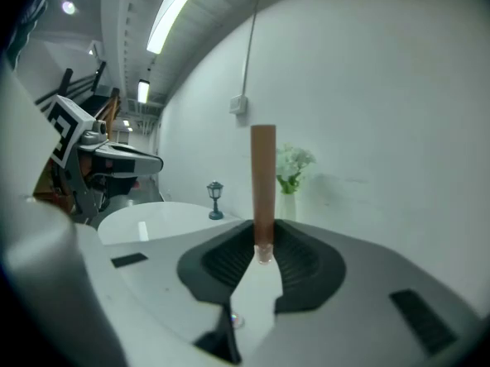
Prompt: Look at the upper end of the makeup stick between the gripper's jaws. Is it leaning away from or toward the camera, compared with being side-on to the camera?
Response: Toward.

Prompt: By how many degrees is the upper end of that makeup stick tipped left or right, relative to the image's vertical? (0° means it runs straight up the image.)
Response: 0°.

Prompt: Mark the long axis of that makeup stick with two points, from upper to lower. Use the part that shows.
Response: column 263, row 125 and column 263, row 263

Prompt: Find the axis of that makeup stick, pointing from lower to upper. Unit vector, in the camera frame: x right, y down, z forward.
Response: (-0.05, -0.90, -0.43)

